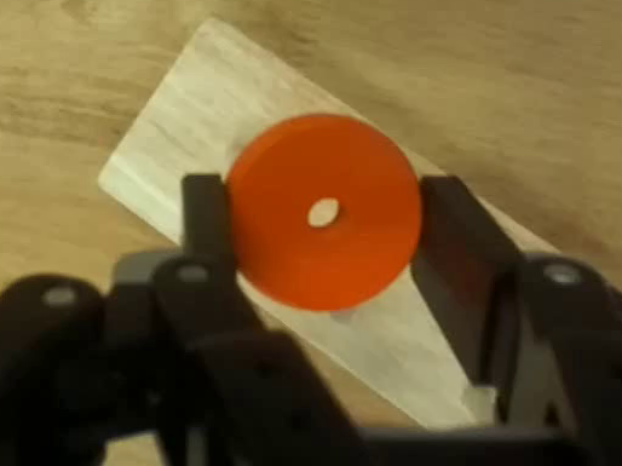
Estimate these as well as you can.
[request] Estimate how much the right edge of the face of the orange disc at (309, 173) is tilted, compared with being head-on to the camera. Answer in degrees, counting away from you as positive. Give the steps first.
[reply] Normal (right, down, forward): x=0.13, y=0.28, z=-0.95
Result: 8
